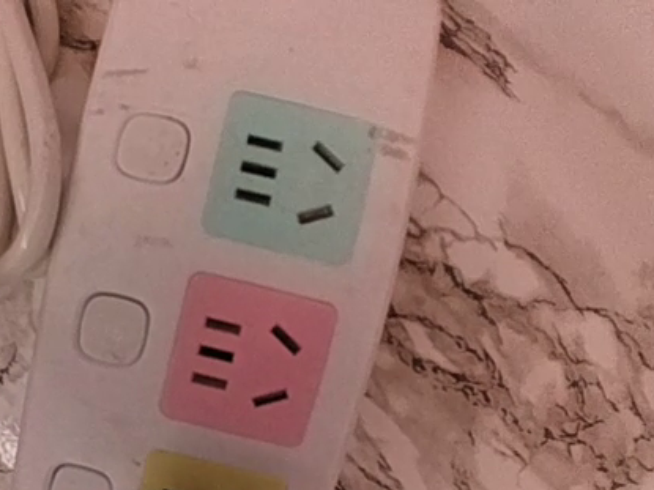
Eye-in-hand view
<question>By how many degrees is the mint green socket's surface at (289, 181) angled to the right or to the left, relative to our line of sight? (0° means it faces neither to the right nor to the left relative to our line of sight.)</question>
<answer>7 deg right</answer>
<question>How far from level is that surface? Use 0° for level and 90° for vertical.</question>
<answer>1 deg</answer>
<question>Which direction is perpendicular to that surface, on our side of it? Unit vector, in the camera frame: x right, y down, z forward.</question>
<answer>[0.19, -0.05, -0.98]</answer>
